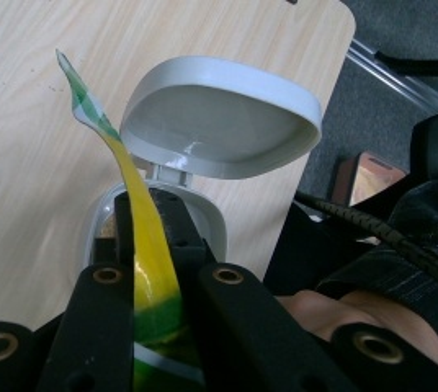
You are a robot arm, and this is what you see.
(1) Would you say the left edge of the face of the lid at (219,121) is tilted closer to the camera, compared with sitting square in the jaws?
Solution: Nope.
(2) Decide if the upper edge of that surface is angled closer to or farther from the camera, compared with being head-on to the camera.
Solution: Closer.
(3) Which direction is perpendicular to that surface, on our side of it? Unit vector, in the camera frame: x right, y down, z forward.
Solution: [-0.12, 0.95, -0.28]
